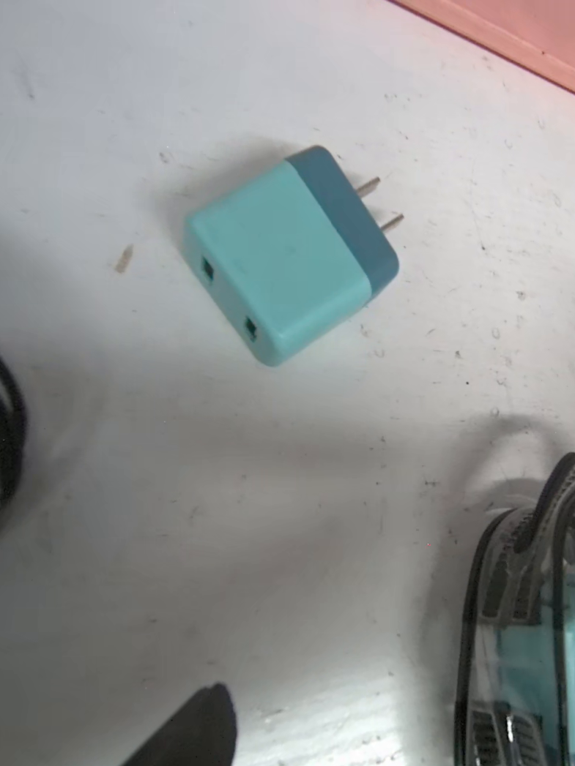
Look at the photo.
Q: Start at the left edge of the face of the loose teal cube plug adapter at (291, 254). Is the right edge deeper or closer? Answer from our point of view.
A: deeper
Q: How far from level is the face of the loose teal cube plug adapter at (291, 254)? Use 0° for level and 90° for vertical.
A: 3 deg
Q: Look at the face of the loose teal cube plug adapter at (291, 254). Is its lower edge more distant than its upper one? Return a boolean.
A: false
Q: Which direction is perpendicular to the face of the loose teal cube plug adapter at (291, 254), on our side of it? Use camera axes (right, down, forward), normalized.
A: (0.17, -0.18, -0.97)
